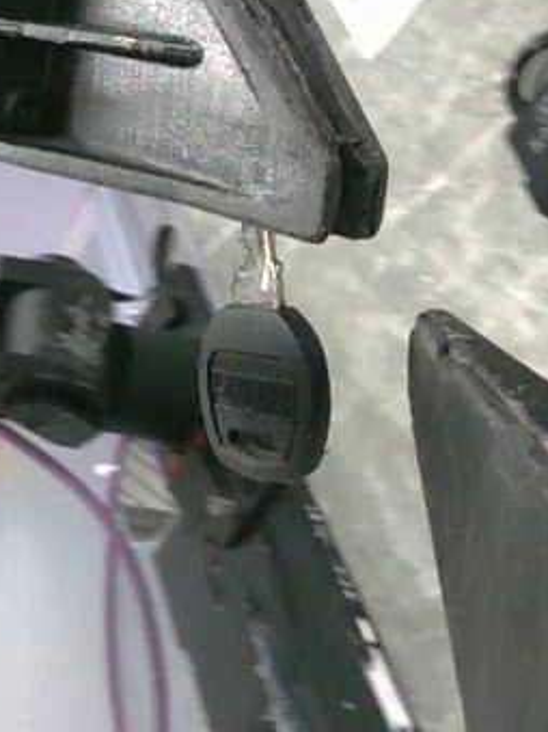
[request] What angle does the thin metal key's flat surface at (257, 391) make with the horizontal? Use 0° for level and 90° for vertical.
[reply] 27°
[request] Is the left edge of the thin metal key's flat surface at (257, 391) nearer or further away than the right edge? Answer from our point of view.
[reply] Further away
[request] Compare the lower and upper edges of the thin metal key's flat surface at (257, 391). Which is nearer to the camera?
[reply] The upper edge
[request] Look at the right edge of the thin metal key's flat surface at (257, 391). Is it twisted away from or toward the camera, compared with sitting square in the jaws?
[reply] Toward the camera
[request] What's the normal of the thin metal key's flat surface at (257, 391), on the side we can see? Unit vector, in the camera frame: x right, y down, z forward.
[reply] x=-0.69, y=0.22, z=-0.69
